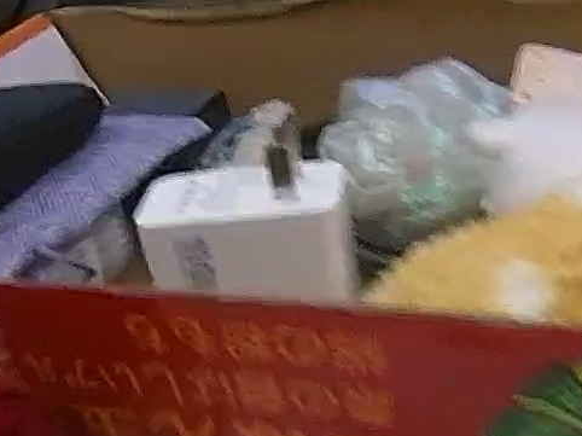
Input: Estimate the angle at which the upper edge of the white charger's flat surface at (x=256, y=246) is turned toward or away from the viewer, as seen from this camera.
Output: 34° toward
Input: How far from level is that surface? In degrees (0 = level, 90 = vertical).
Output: 88°
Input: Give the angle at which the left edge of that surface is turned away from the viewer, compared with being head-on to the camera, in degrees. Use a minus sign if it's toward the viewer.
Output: 12
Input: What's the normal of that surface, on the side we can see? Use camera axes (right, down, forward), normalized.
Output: x=-0.15, y=0.52, z=-0.84
